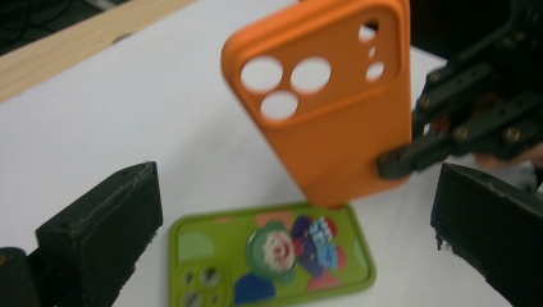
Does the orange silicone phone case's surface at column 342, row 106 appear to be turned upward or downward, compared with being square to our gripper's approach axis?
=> Downward.
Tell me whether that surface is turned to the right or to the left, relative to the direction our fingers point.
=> To the right.
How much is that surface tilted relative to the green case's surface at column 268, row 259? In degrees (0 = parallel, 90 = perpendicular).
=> 87 degrees.
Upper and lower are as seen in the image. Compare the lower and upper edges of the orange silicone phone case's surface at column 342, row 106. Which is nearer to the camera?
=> The upper edge.
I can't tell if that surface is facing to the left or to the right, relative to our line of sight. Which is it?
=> To the right.
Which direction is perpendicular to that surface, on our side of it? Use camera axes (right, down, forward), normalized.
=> [0.12, 0.78, -0.62]
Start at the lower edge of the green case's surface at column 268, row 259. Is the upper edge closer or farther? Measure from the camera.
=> Farther.
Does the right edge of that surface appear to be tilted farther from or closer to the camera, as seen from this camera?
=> Farther from the camera.
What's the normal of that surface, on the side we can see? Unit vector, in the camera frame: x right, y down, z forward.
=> [0.16, -0.58, -0.80]
